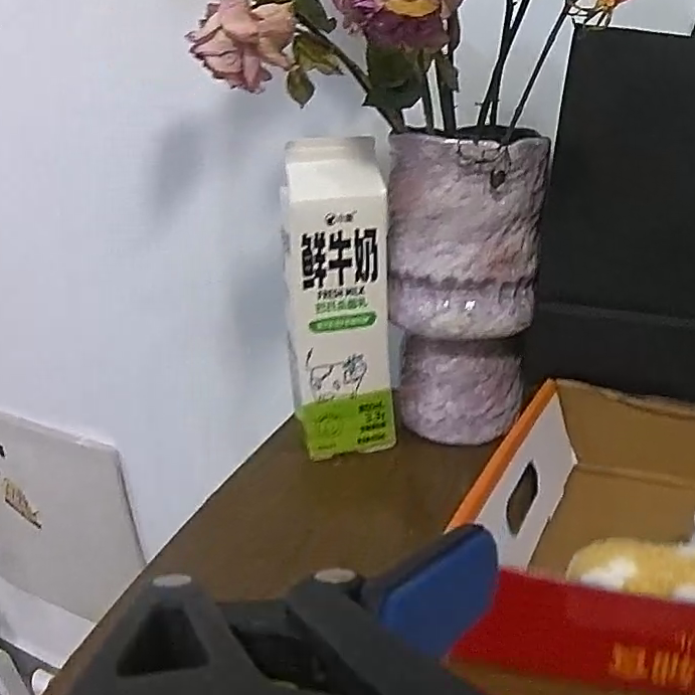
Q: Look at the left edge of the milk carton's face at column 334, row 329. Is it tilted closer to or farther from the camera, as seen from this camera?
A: closer
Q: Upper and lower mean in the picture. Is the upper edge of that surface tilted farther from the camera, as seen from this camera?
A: no
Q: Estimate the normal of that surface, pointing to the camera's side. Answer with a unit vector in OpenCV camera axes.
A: (0.20, 0.32, -0.93)
